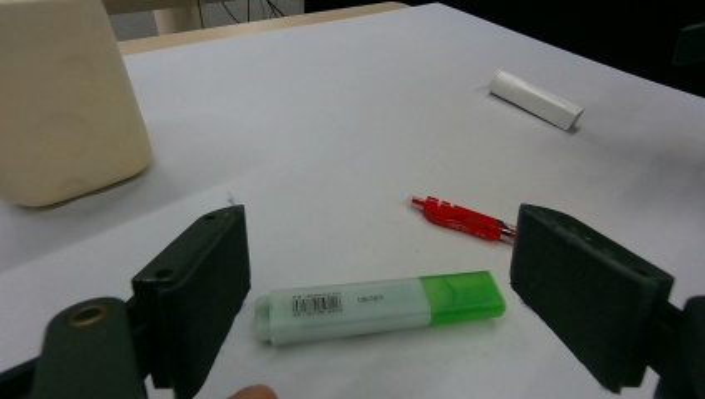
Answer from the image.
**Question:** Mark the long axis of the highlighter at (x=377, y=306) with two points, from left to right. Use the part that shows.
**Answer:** (x=254, y=321) and (x=501, y=290)

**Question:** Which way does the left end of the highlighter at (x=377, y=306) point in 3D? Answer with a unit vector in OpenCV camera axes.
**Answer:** (-0.98, 0.07, -0.16)

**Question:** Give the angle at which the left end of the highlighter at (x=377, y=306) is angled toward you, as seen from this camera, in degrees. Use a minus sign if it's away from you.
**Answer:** 13

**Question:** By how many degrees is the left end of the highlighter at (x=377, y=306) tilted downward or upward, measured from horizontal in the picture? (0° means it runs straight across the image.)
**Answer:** 7 deg down

